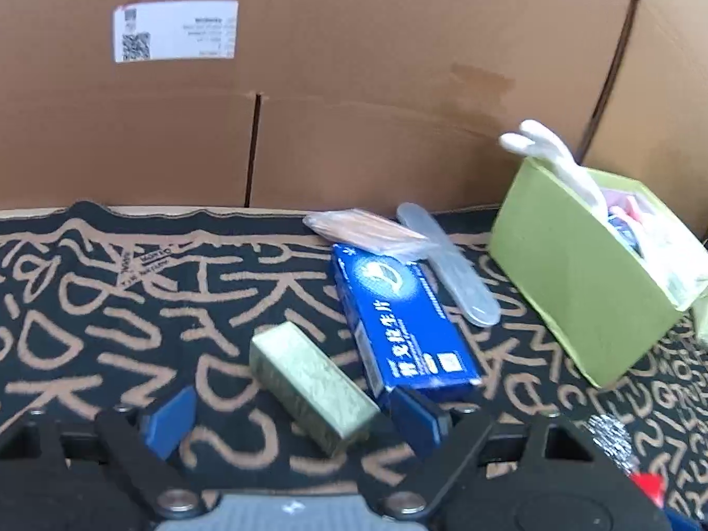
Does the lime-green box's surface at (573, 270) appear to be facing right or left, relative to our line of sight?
Left.
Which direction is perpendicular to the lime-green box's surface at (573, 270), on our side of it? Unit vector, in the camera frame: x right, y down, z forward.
(-0.89, 0.11, -0.45)
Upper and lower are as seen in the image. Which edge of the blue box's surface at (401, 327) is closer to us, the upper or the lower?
Lower.
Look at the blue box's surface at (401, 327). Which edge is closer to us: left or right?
Left.
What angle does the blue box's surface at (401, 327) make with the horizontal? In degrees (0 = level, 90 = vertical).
2 degrees.
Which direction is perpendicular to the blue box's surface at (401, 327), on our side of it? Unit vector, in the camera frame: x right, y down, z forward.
(0.23, -0.76, -0.61)
